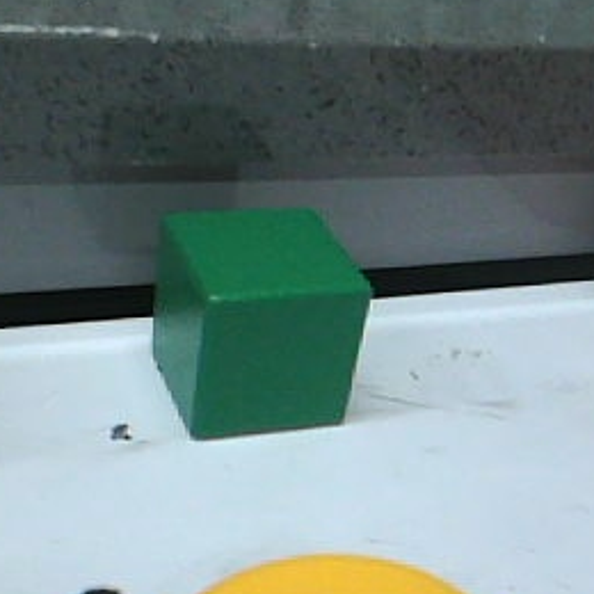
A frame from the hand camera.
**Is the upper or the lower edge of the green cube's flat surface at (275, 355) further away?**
The lower edge.

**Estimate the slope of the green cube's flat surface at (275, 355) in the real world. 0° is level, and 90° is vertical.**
89 deg.

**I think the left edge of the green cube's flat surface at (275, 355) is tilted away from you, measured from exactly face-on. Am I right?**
No.

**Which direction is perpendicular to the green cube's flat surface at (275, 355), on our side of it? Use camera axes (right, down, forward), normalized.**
x=0.33, y=0.50, z=-0.80

